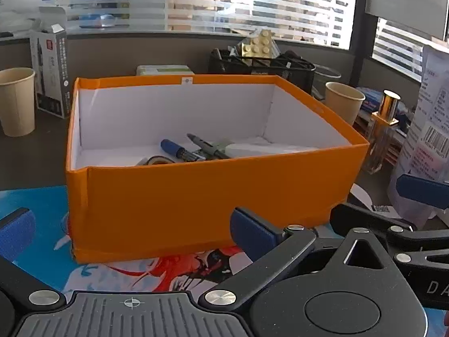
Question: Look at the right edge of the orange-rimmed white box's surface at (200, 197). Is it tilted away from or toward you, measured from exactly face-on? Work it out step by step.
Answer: Normal (right, down, forward): x=0.36, y=0.55, z=-0.75
Result: away

